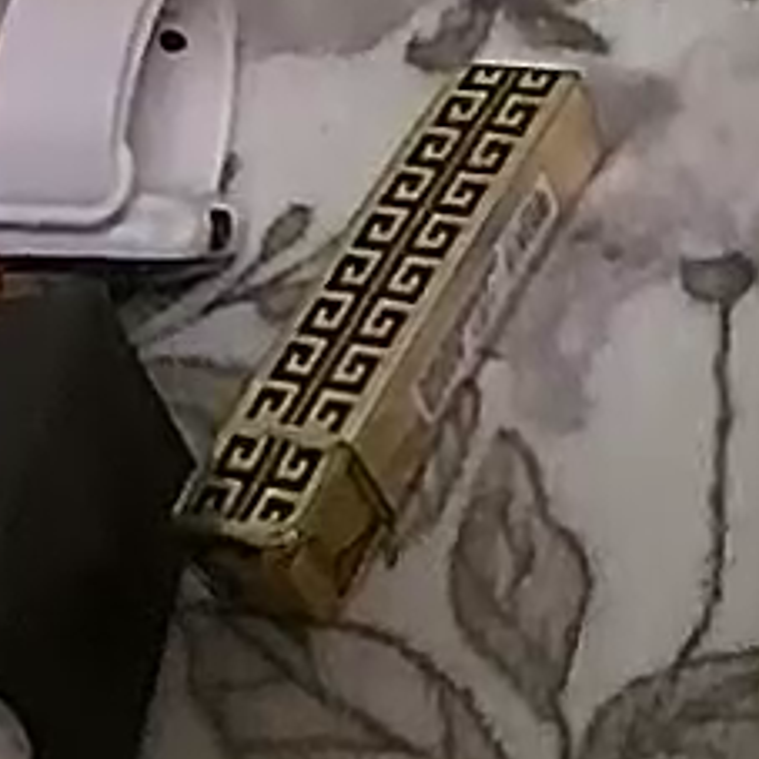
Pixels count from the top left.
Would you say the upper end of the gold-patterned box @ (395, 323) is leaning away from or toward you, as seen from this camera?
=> Away from me
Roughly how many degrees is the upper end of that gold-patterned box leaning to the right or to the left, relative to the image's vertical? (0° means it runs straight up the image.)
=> 30 degrees to the right
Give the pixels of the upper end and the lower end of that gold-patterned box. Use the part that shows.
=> (559, 58) and (243, 596)
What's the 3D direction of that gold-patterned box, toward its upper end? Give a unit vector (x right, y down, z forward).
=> x=0.44, y=-0.78, z=0.45
